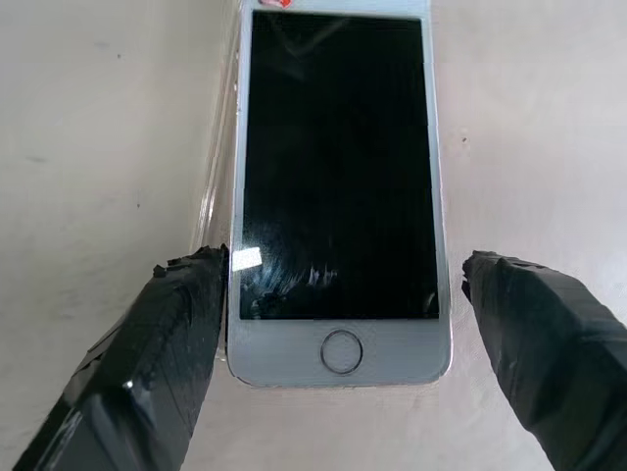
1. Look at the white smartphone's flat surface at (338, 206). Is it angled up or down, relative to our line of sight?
up
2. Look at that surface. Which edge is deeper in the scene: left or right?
the right edge
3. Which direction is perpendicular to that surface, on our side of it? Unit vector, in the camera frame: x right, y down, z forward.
x=0.10, y=-0.16, z=-0.98
